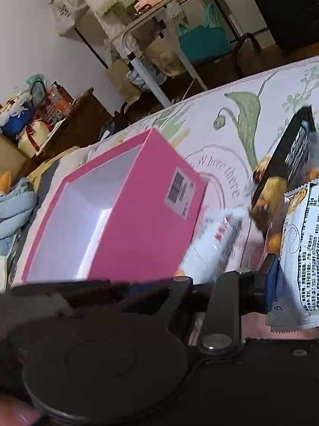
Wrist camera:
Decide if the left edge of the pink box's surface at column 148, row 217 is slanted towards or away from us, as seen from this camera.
Towards
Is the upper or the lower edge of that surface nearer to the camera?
Lower
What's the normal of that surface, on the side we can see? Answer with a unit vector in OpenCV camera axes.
x=0.65, y=-0.12, z=-0.75
